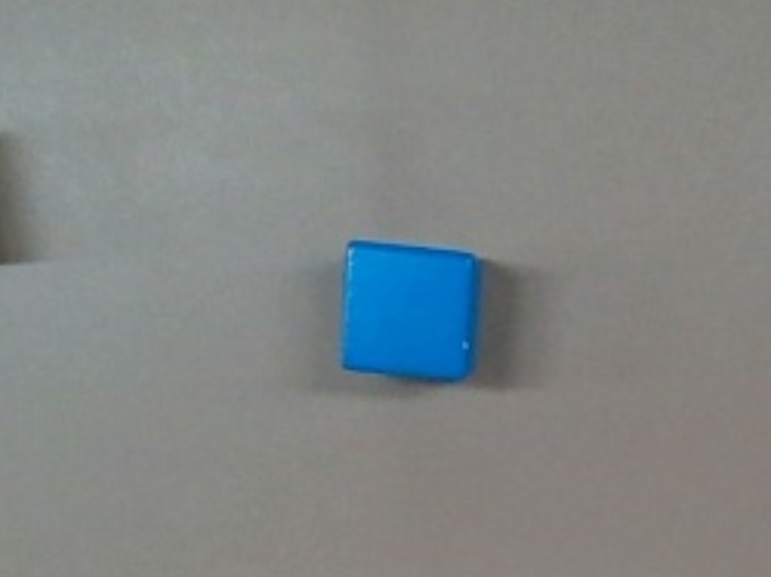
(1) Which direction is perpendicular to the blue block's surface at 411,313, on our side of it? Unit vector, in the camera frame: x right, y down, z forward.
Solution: [-0.17, -0.03, -0.98]
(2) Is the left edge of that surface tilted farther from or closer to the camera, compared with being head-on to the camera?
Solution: farther
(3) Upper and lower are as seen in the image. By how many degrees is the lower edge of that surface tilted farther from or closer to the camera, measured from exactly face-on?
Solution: 1 degree closer
